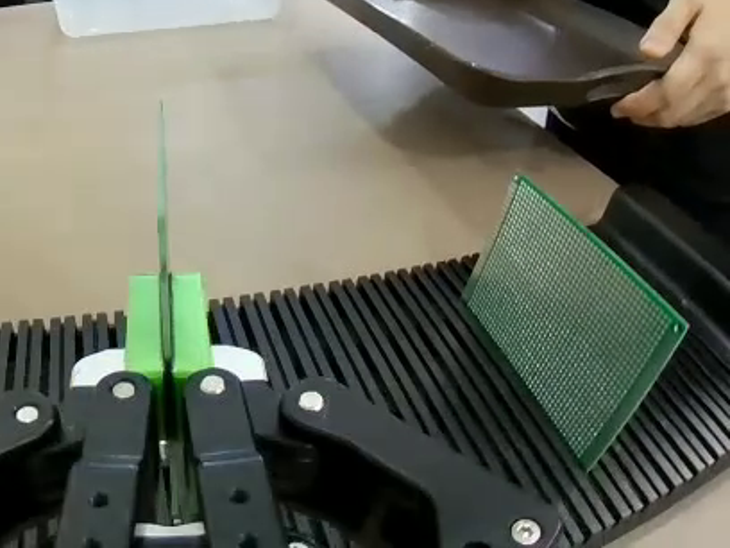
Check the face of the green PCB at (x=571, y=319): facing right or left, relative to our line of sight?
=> left
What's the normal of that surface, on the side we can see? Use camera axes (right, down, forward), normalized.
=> (-0.87, -0.02, -0.50)
